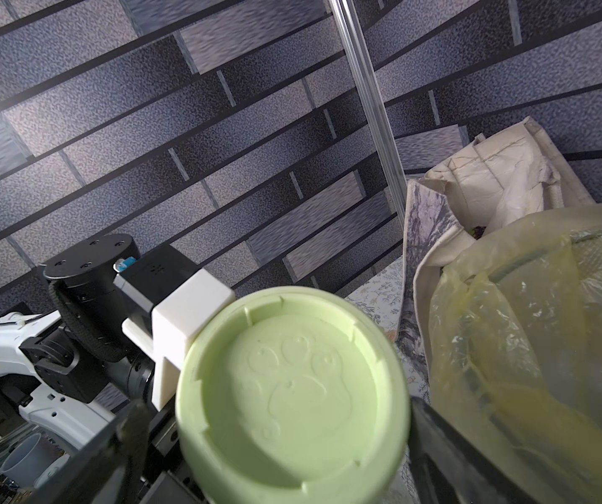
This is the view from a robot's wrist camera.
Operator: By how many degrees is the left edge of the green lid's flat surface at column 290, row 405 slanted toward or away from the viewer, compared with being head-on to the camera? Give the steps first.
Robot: Normal (right, down, forward): x=0.02, y=-0.60, z=-0.80
Result: 0°
